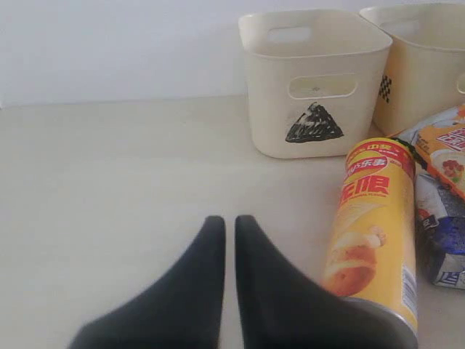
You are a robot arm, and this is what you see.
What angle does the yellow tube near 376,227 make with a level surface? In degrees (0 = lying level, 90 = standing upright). 3°
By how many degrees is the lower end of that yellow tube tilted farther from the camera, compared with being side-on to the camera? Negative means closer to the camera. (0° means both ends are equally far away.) -49
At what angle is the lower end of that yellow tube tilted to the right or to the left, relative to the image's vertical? to the left by 5°
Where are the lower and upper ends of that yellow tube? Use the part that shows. 367,324 and 384,137
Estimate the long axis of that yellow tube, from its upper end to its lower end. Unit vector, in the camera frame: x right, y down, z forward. (-0.37, 0.59, -0.72)
